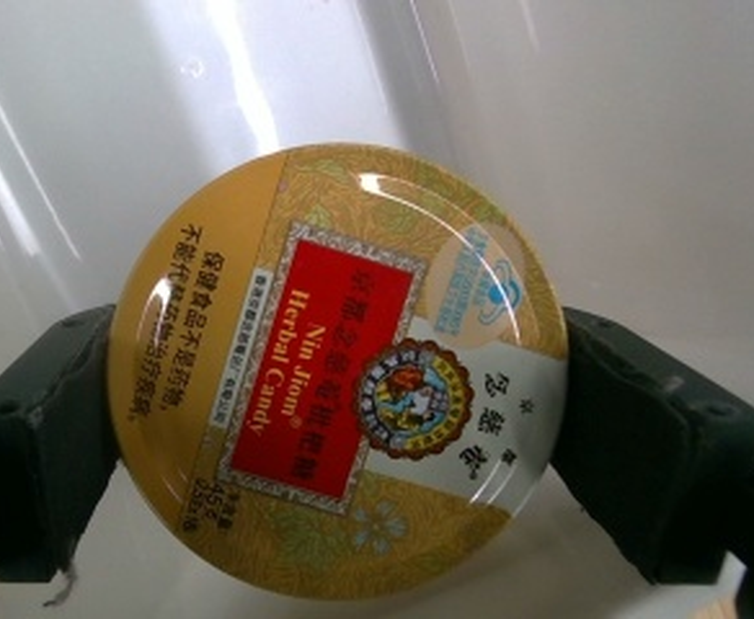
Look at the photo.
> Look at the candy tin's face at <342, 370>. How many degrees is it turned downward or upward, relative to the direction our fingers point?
up by 10 degrees
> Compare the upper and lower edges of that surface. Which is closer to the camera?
upper
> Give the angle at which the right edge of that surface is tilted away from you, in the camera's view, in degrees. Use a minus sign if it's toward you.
6
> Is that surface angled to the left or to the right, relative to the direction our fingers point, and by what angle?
0 degrees
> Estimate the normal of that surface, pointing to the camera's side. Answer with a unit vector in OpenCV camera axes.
(0.17, 0.14, -0.98)
